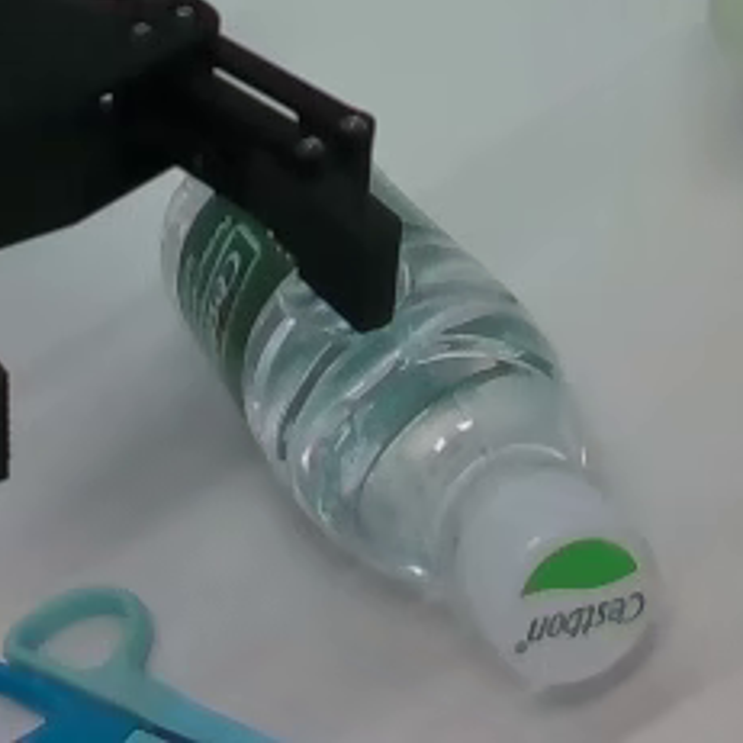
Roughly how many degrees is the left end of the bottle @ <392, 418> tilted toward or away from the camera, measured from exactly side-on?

47 degrees away.

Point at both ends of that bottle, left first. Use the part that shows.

<158, 209> and <643, 643>

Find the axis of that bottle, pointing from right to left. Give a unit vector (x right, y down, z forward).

[-0.52, -0.44, 0.73]

